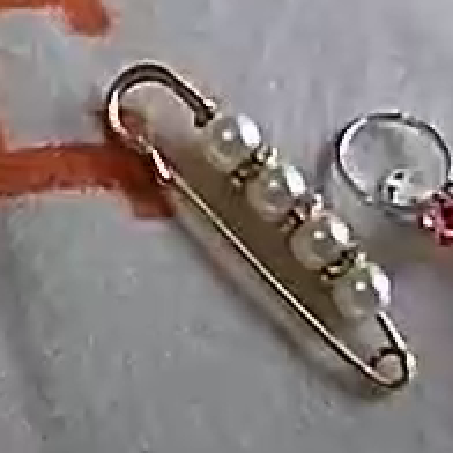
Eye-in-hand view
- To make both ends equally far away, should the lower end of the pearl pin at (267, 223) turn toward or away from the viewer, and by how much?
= Turn it away from the viewer by 6 degrees
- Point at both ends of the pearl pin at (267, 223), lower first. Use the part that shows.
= (413, 377) and (118, 72)
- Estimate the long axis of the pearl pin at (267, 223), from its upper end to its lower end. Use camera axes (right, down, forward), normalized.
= [0.70, 0.71, -0.11]
